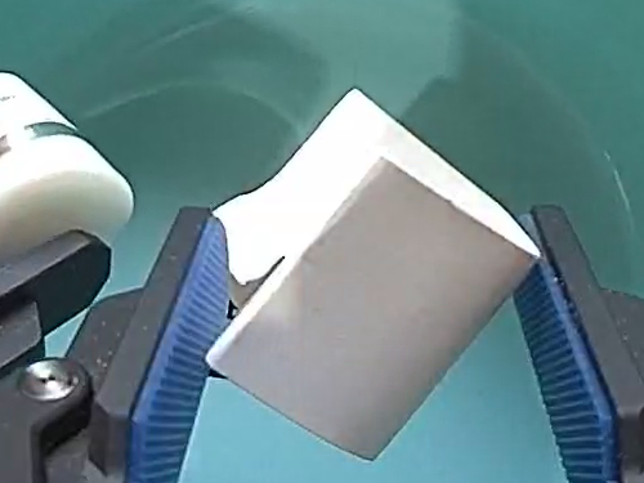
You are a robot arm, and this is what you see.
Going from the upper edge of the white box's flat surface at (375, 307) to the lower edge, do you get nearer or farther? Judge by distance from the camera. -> Farther.
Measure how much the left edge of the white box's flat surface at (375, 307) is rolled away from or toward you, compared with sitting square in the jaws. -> 2° toward.
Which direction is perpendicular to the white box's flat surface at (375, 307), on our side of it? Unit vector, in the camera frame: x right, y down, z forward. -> x=-0.03, y=0.26, z=-0.97
